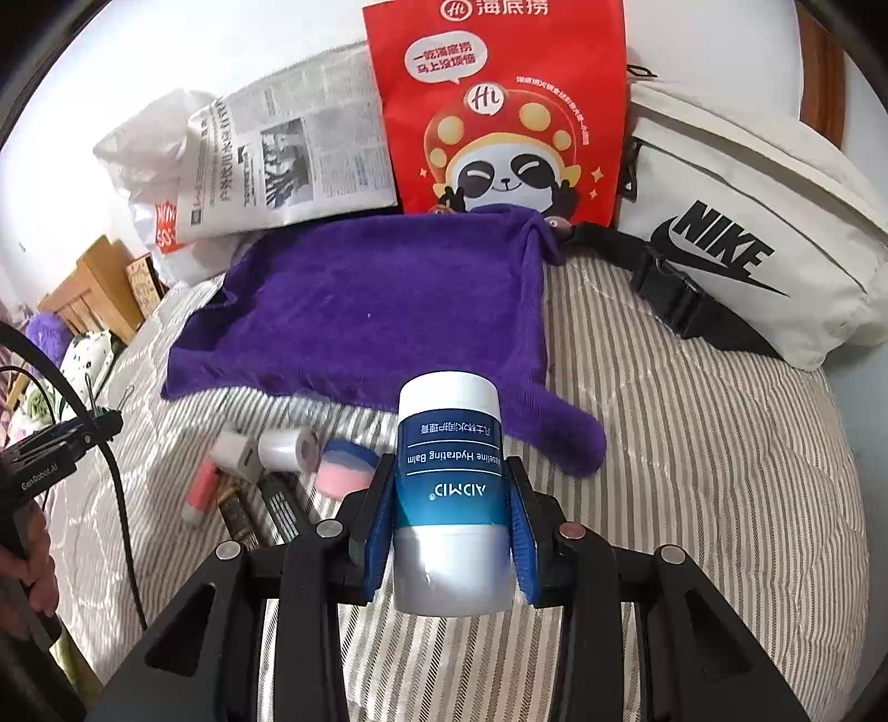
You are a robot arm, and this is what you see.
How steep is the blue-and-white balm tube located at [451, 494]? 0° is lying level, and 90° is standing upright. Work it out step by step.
Ends: lower [456, 616]; upper [446, 371]
Axis, upper to lower (right, down, forward): x=0.03, y=0.85, z=-0.52
Up: x=-0.13, y=-0.65, z=-0.75
Result: 10°
